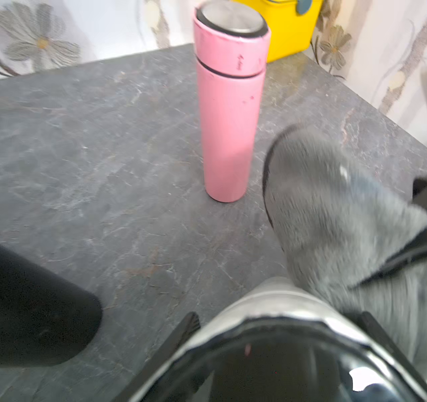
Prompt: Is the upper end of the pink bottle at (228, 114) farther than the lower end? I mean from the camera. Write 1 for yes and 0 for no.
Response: 0

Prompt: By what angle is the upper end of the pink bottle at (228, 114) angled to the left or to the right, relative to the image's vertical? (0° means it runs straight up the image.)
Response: 2 deg to the right.

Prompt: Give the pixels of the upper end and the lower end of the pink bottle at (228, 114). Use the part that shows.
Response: (233, 2) and (225, 202)

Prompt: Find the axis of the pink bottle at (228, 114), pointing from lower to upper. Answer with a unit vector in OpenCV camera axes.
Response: x=-0.02, y=-0.55, z=-0.84

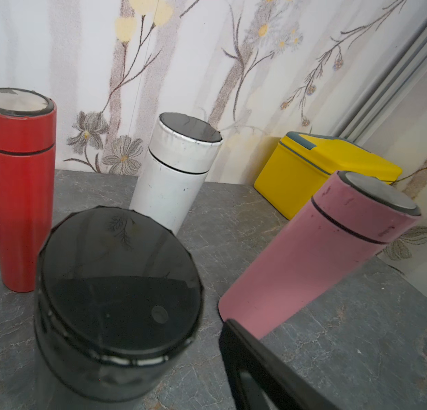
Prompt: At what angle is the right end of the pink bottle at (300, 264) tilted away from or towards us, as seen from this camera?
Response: 33 deg towards us.

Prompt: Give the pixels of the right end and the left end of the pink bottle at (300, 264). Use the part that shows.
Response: (383, 181) and (233, 330)

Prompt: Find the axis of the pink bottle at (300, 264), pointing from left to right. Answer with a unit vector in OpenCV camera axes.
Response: x=0.41, y=-0.78, z=-0.48

